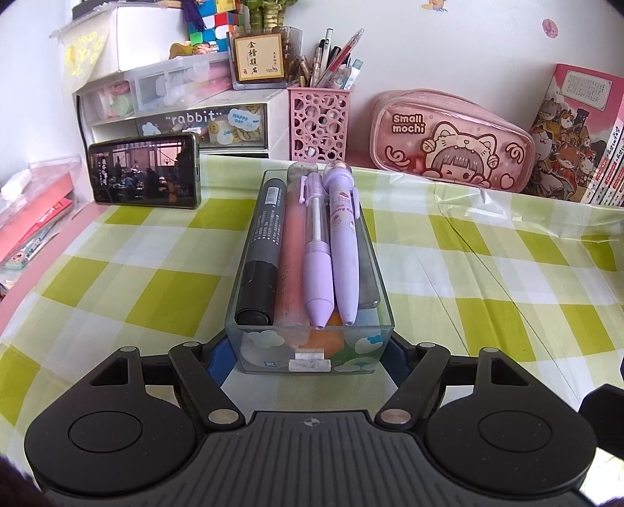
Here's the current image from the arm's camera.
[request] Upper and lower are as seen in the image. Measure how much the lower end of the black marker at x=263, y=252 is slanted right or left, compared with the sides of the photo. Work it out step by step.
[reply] Ends: lower x=253, y=327; upper x=276, y=178
Result: Left by 9°.
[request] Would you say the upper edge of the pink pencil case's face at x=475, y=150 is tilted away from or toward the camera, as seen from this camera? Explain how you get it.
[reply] Normal (right, down, forward): [-0.05, 0.60, -0.80]
Result: Toward.
